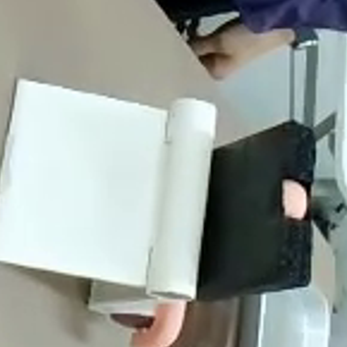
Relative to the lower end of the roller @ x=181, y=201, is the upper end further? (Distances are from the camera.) yes
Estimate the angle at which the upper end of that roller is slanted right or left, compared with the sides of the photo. right by 7 deg
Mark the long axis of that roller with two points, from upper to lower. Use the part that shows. x=193, y=99 and x=168, y=304
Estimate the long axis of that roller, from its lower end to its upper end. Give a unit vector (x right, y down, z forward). x=0.12, y=-0.94, z=0.31
